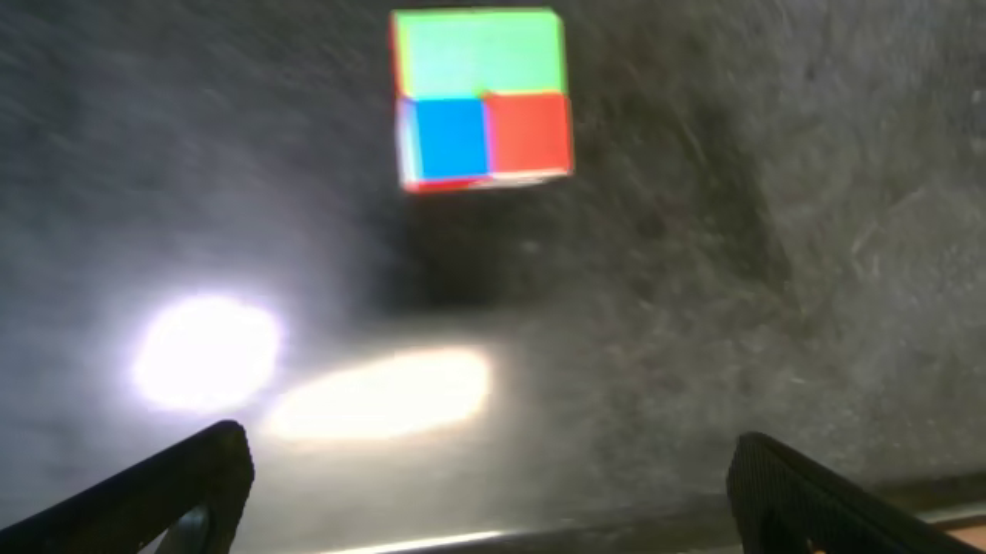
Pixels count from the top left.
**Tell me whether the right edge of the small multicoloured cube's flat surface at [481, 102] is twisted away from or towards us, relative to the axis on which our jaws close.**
away

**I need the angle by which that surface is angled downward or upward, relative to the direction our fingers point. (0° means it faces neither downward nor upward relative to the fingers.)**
23 deg up

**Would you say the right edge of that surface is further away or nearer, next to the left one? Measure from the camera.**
further away

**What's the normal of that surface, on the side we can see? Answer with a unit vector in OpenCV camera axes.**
[0.18, 0.09, -0.98]

